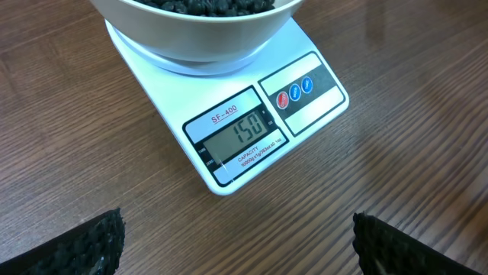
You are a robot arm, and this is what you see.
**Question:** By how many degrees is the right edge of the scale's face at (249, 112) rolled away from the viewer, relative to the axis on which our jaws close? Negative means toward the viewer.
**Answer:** 15

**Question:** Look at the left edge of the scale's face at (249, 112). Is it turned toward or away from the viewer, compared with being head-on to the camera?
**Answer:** Toward.

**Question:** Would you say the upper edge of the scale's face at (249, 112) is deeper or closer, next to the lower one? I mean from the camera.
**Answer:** Deeper.

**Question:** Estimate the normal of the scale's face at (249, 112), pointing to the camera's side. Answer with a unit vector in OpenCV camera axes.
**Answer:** [0.25, -0.21, -0.94]

